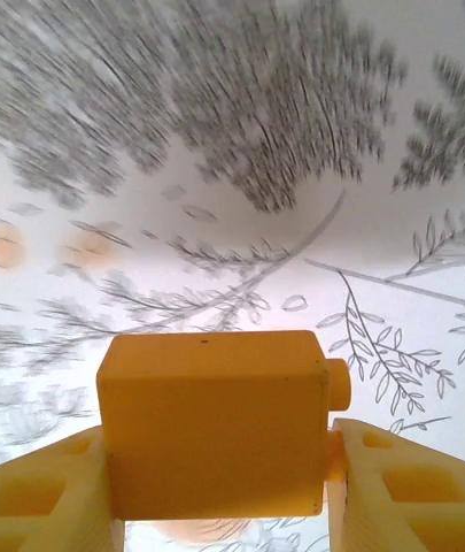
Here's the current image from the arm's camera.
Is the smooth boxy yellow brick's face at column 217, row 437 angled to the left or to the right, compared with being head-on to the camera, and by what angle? 1 deg to the right
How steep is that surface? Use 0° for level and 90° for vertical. 6 deg
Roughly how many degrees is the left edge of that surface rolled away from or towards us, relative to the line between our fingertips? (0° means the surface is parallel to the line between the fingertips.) 1 deg towards us
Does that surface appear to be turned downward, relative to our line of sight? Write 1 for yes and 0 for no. 1
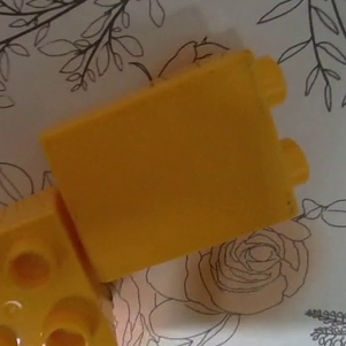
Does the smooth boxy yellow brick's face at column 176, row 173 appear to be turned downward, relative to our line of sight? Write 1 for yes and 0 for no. 1
